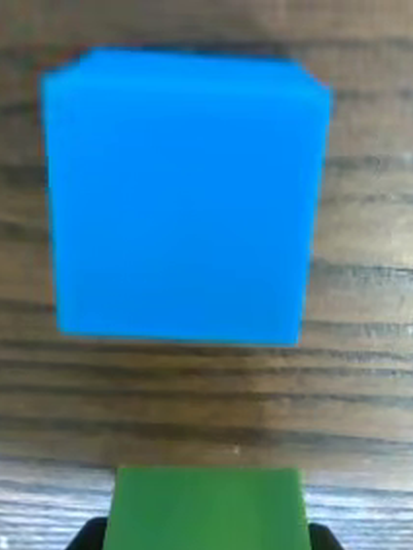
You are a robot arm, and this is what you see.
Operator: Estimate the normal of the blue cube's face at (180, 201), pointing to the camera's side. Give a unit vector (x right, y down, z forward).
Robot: (-0.01, 0.37, -0.93)
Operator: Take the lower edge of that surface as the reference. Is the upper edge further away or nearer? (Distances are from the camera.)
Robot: Nearer.
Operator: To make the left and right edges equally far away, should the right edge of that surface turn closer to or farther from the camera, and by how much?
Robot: Turn it 3 degrees farther from the camera.
